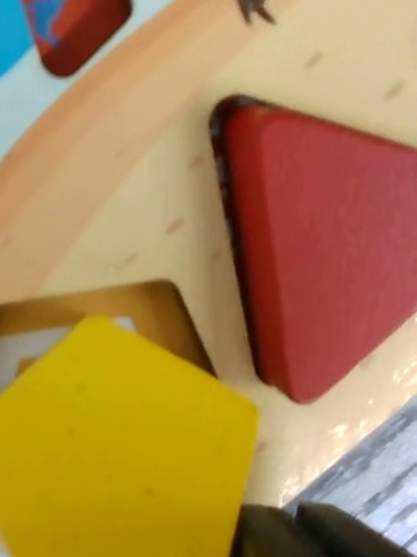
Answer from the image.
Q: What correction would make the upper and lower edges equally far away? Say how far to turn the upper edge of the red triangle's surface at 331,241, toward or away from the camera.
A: Turn it away from the camera by 8 degrees
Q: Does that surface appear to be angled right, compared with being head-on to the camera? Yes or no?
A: Yes
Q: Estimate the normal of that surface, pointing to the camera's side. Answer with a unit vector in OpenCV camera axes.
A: x=0.33, y=0.15, z=-0.93
